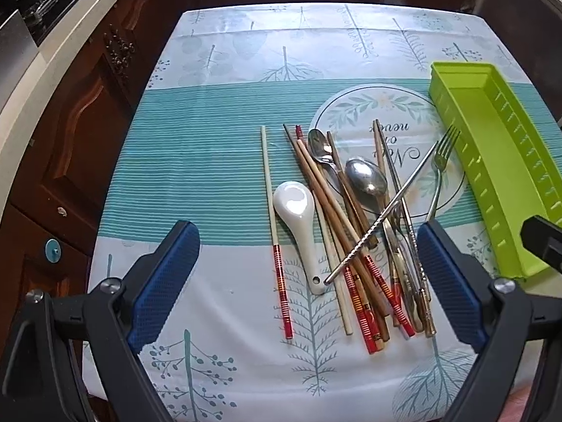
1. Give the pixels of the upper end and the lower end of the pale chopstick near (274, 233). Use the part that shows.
(262, 126) and (289, 339)
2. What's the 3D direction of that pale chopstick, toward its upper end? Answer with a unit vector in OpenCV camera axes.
(-0.12, -0.91, 0.41)
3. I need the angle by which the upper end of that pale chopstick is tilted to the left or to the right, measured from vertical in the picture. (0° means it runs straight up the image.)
7 degrees to the left
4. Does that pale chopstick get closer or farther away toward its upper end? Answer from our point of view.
farther away
